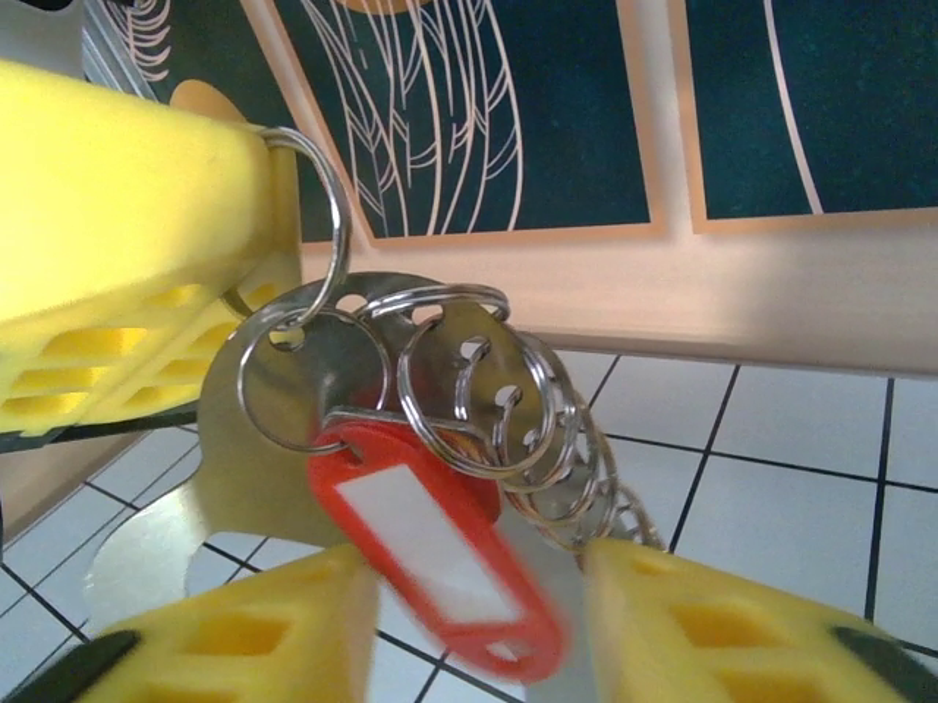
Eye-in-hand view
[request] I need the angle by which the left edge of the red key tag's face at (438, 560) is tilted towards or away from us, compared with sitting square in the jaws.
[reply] 3 degrees away from us
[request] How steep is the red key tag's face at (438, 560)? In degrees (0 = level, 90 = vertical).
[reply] 76 degrees
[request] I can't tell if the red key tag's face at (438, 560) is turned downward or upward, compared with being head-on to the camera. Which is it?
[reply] Downward
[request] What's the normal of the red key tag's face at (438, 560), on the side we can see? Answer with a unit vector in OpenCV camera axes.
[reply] [-0.06, 0.34, -0.94]
